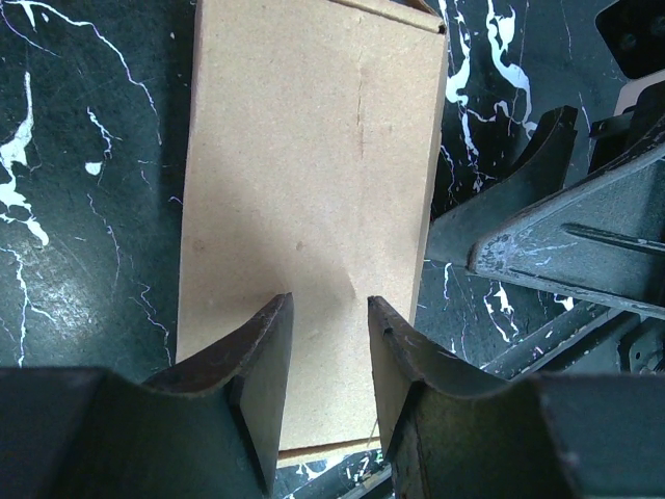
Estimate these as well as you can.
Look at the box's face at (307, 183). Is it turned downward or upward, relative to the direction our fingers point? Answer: up
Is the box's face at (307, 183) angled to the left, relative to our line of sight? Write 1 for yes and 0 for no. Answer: 0
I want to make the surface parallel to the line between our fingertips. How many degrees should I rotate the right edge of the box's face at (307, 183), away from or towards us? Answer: turn it 22 deg towards us
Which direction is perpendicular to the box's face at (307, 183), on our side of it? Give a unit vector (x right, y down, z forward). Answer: (0.37, 0.18, -0.91)
